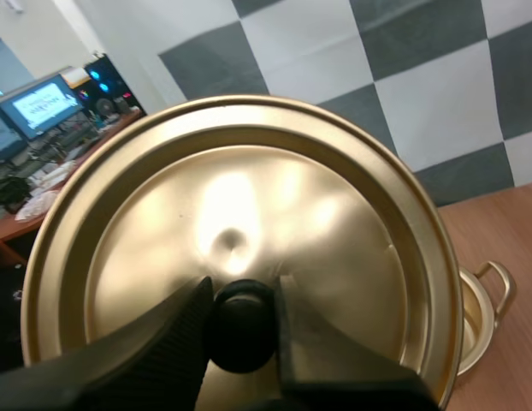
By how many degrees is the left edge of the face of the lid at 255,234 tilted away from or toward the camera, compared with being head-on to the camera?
6 deg away
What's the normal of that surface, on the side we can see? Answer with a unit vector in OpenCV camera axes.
(-0.07, -0.09, -0.99)
